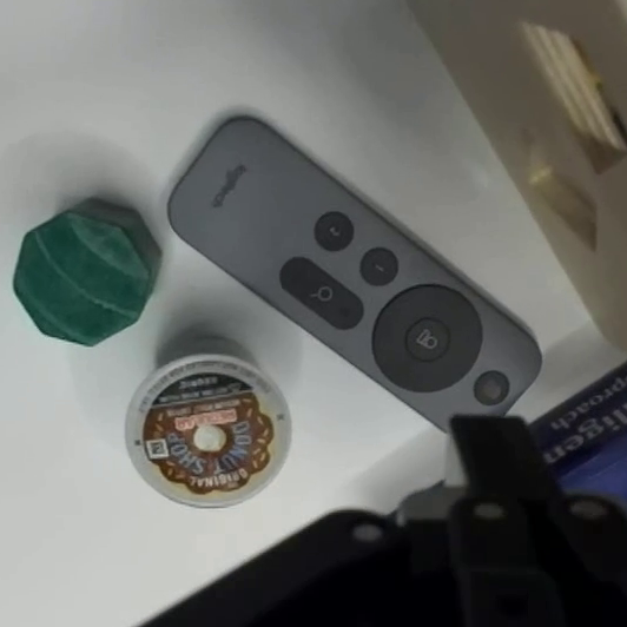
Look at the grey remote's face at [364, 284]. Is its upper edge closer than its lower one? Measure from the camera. yes
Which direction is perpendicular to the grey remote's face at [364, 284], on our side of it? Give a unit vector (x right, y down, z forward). (0.08, 0.22, -0.97)
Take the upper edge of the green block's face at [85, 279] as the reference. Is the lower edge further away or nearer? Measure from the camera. further away
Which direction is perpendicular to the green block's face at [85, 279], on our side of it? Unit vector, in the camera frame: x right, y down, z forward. (0.14, 0.18, -0.97)
